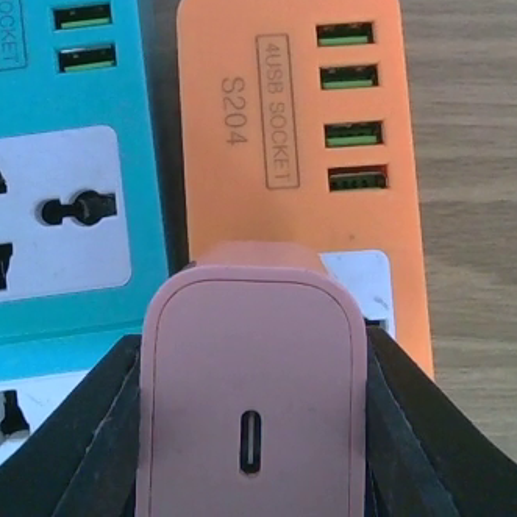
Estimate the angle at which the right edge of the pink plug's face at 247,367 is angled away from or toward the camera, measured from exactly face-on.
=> 0°
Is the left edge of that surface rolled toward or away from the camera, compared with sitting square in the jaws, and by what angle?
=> 0°
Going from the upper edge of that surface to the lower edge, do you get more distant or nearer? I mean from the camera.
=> more distant
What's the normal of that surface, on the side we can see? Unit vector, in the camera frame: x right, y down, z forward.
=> x=0.02, y=0.09, z=-1.00
